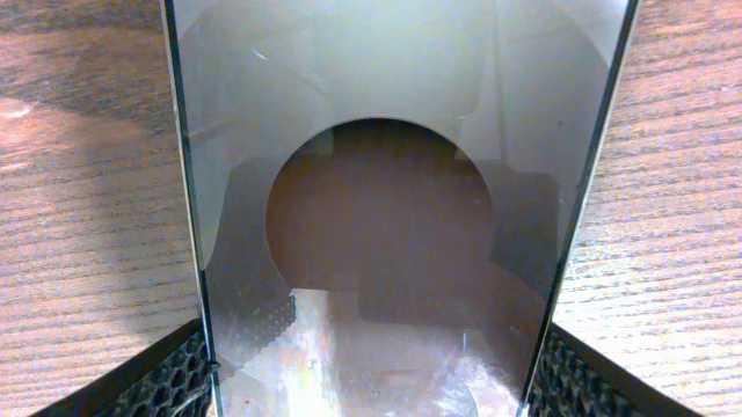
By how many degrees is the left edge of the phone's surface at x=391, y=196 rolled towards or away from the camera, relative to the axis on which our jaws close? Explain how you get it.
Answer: Normal (right, down, forward): x=-0.01, y=0.32, z=-0.95
Line between the fingertips: x=1.00, y=0.01, z=-0.01
Result: 0°
